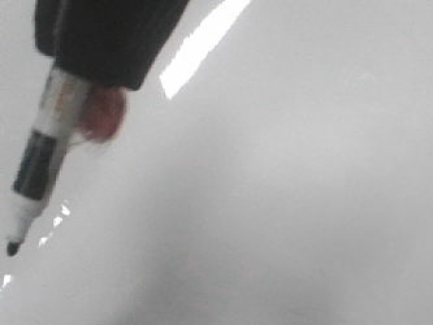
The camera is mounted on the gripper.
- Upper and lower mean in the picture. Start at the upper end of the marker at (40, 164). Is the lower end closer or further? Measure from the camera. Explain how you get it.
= Ends: lower (10, 255); upper (71, 72)
Axis, upper to lower (right, down, forward): (-0.39, 0.86, 0.34)
Result: further
